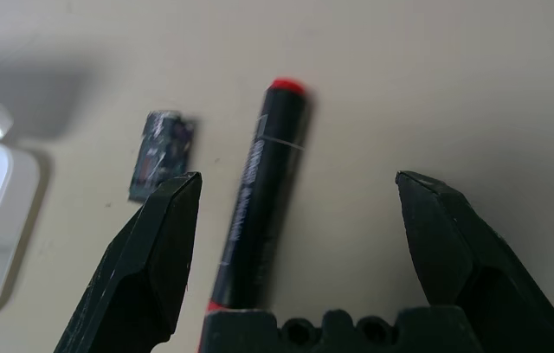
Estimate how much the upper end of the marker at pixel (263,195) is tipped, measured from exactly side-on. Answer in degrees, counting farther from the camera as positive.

9

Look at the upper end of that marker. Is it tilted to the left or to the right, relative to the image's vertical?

right

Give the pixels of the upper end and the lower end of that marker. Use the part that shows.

(294,81) and (230,316)

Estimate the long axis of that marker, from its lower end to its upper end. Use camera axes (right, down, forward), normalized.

(0.25, -0.95, 0.20)

